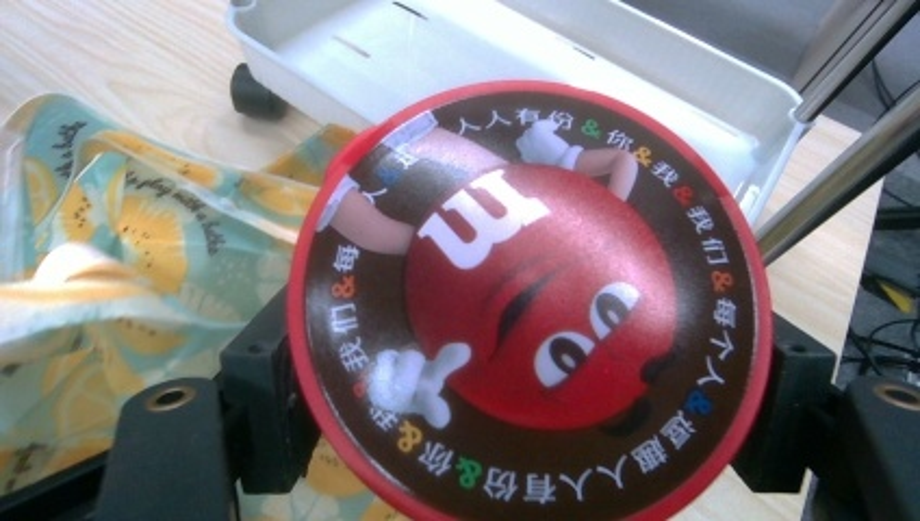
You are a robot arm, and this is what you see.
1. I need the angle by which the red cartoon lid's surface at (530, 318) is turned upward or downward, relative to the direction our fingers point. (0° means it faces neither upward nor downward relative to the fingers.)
33° up
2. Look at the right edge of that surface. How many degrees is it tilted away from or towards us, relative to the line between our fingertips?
0°
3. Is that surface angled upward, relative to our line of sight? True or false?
True
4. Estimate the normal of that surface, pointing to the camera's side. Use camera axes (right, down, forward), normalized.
(0.01, -0.26, -0.97)
